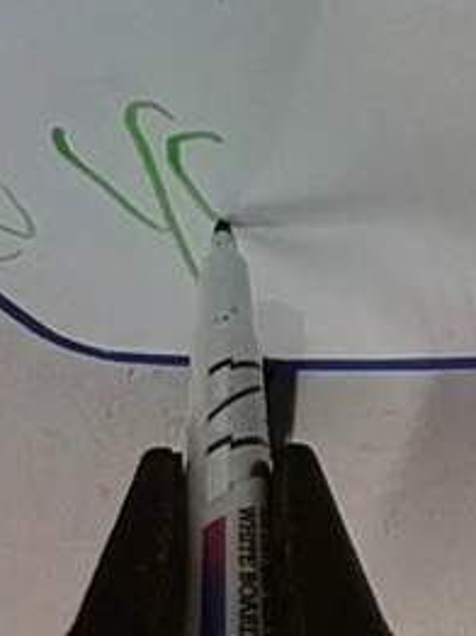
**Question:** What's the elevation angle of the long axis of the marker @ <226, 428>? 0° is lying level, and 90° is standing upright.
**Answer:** 38 degrees

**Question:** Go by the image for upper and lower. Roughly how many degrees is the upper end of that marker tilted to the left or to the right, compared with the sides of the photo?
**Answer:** Left by 1 degree

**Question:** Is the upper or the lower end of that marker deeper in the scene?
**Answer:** Upper

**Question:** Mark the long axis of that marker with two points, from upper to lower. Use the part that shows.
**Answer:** <223, 222> and <229, 635>

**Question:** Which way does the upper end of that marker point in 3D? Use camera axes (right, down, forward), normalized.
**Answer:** [-0.02, -0.59, 0.81]

